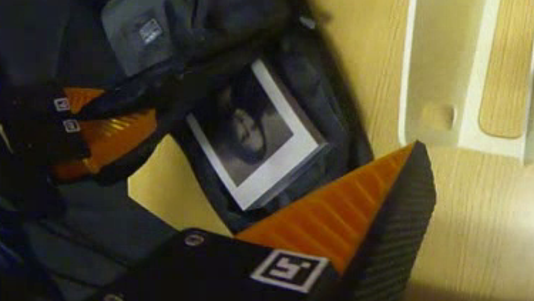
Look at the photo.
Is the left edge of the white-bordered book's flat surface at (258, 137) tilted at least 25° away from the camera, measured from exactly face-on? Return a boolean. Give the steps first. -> Normal (right, down, forward): [-0.69, 0.15, -0.71]
Result: True
